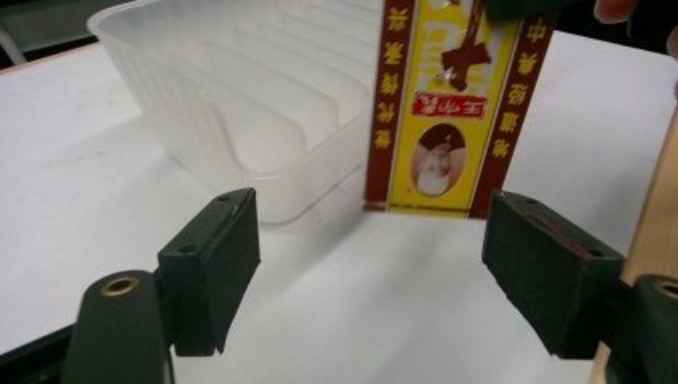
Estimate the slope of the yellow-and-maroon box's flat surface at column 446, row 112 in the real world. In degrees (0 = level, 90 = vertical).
73°
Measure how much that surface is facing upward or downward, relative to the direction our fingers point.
downward by 11°
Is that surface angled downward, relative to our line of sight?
yes
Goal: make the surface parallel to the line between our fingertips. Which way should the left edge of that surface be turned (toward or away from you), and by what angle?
turn it toward me by 3°
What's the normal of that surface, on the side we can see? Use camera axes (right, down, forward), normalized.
(-0.06, 0.50, -0.87)
